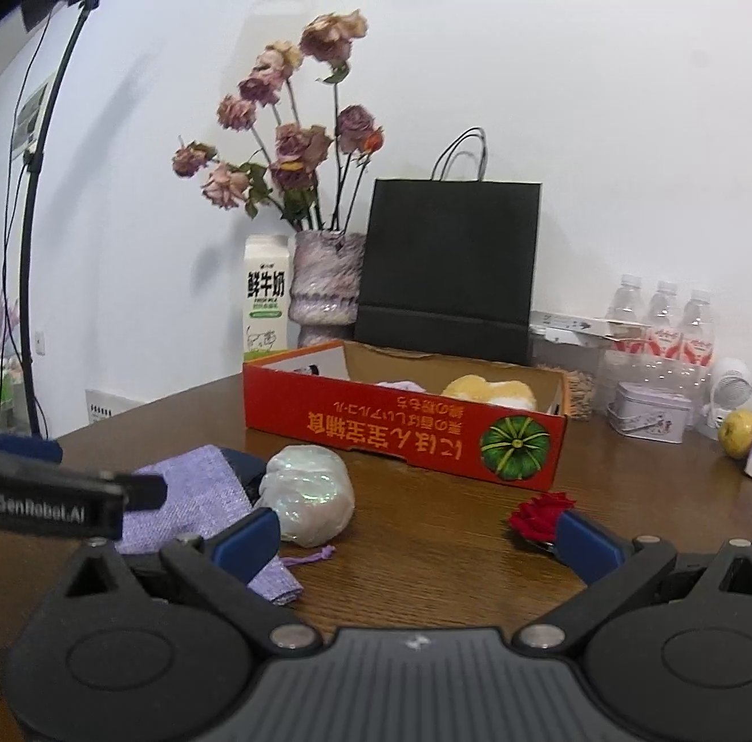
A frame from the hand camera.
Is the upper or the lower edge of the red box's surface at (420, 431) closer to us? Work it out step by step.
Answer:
Normal (right, down, forward): x=-0.41, y=0.20, z=-0.89
Result: upper
